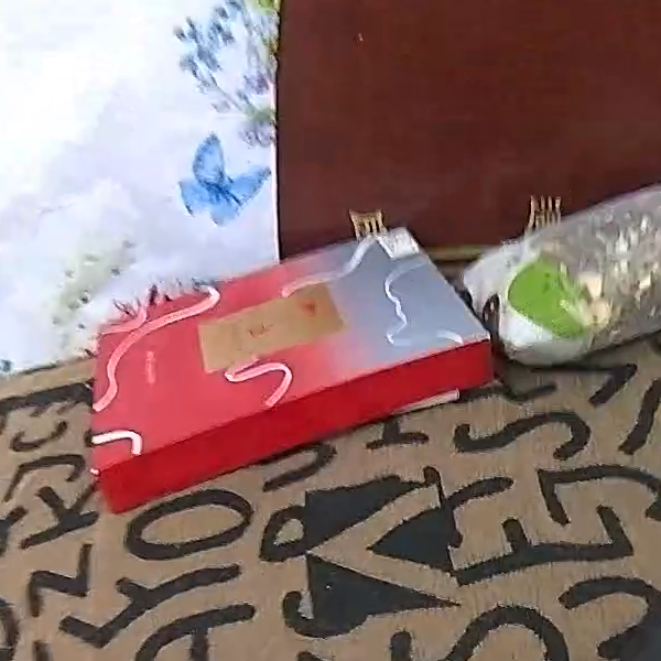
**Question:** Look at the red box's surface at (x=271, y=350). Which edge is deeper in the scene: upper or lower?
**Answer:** upper

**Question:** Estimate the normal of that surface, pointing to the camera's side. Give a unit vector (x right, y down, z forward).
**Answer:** x=-0.19, y=-0.84, z=-0.50

